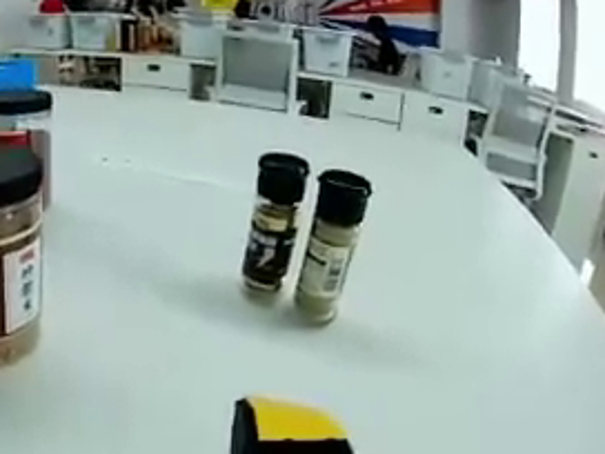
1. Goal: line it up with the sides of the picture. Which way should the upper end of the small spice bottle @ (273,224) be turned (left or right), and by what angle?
Turn it 12 deg left.
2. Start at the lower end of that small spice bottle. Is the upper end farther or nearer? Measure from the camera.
Nearer.
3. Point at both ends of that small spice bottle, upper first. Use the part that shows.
(286,153) and (256,295)
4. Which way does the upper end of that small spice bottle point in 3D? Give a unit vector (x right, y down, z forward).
x=0.21, y=-0.90, z=-0.38
